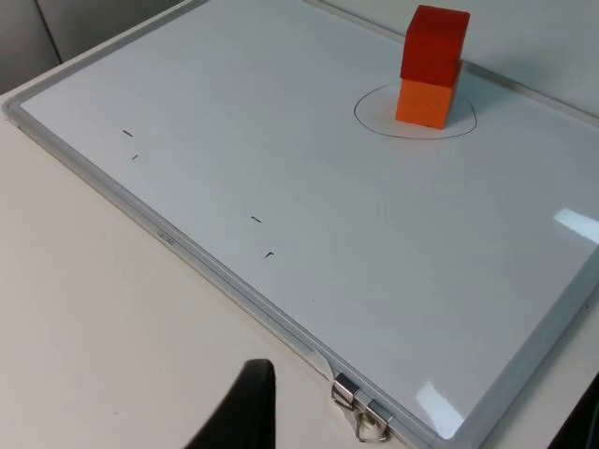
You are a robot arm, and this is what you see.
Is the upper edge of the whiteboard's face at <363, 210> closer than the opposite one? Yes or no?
No
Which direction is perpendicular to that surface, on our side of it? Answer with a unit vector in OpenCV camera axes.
x=-0.04, y=-0.65, z=-0.76
